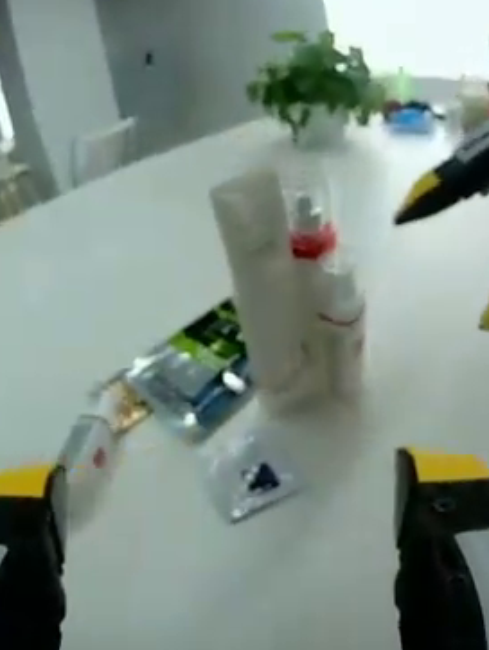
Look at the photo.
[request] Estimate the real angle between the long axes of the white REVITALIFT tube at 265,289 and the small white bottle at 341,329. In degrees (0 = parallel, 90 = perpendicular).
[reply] 3°
